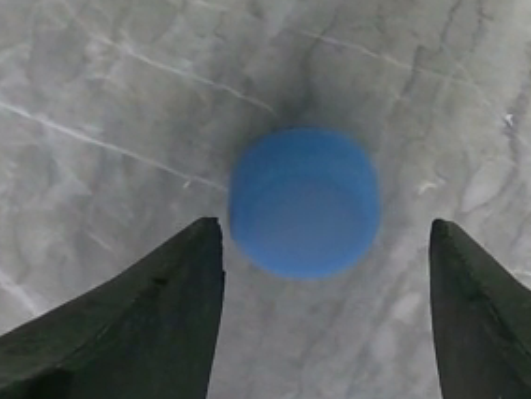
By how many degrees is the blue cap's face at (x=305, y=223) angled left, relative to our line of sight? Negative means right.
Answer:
-3
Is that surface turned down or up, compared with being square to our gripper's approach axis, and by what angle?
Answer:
20° up
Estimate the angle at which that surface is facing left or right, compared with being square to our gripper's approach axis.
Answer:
6° right
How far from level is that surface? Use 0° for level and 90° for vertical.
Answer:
2°
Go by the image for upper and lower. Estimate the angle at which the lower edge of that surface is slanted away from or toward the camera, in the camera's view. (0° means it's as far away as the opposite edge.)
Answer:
36° away
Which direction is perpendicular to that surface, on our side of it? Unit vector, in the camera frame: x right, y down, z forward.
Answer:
(0.00, 0.56, -0.83)
